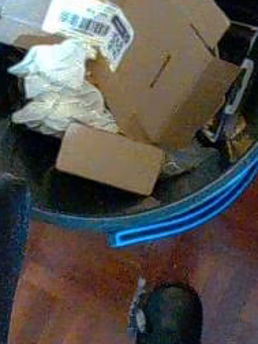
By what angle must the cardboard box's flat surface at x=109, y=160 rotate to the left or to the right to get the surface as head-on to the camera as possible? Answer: Turn it left by 7 deg.
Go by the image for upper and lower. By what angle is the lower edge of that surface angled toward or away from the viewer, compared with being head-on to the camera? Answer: Toward by 1 deg.
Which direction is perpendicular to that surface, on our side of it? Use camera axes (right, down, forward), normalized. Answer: [0.16, 0.00, -0.99]
